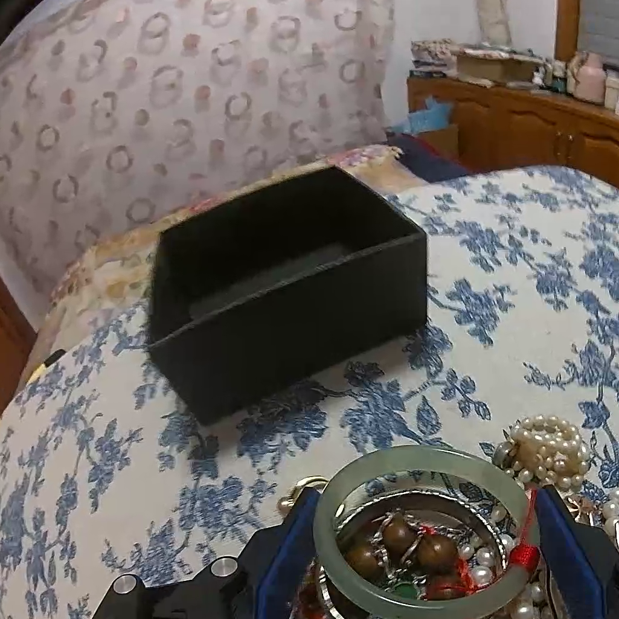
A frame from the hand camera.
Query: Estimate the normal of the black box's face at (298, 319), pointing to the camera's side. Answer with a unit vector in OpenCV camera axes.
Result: [0.31, 0.56, -0.77]
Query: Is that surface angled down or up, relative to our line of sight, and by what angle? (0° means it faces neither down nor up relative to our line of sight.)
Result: down by 37°
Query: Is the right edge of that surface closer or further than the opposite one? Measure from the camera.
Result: further
